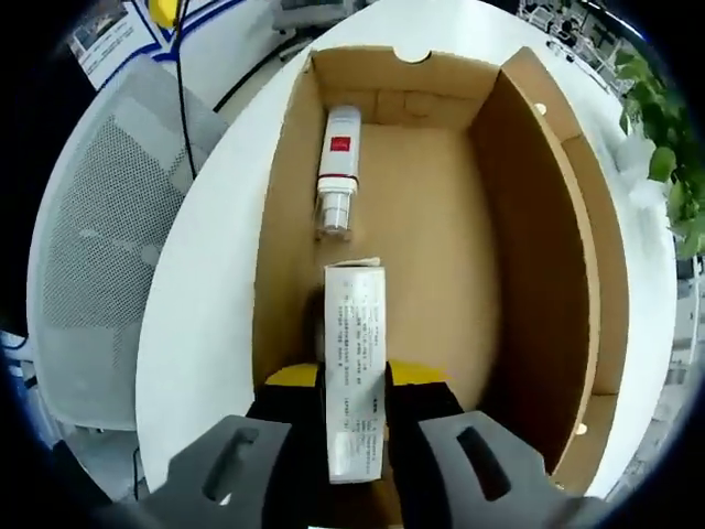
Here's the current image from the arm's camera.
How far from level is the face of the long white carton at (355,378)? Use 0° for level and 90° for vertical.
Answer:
10 deg
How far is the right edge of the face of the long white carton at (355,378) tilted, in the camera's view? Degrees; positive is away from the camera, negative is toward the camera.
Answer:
6
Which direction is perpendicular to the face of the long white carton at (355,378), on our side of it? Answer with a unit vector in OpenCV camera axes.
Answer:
x=0.08, y=-0.27, z=-0.96
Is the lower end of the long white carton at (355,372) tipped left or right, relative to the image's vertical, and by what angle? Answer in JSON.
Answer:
{"direction": "none", "degrees": 0}
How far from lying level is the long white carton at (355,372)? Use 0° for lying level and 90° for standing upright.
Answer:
4 deg
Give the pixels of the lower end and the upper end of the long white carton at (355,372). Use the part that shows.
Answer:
(355,484) and (355,257)
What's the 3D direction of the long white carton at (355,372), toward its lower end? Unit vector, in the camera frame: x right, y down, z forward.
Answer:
x=0.00, y=0.96, z=-0.26
